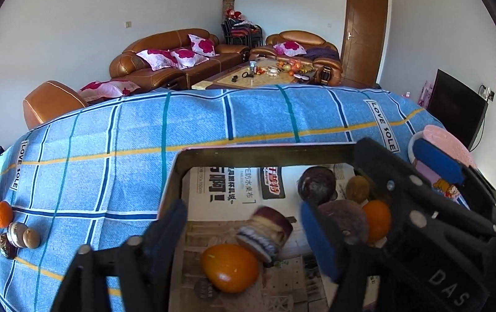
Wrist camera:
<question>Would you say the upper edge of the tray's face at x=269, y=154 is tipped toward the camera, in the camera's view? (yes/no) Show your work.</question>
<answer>Normal (right, down, forward): x=0.09, y=0.74, z=-0.67
Result: Yes.</answer>
